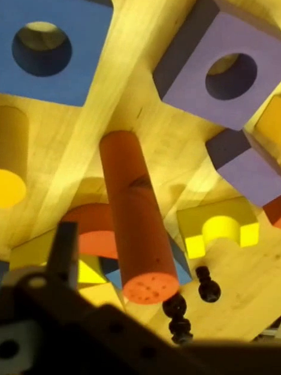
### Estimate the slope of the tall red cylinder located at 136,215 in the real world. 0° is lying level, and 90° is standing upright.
89°

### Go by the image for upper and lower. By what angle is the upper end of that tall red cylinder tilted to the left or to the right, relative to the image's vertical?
to the left by 13°

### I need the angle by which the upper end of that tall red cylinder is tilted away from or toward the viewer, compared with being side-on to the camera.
away from the viewer by 43°

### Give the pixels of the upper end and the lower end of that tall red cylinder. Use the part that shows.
116,131 and 157,302

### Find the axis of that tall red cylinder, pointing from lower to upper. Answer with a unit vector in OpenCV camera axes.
[-0.18, -0.68, 0.71]

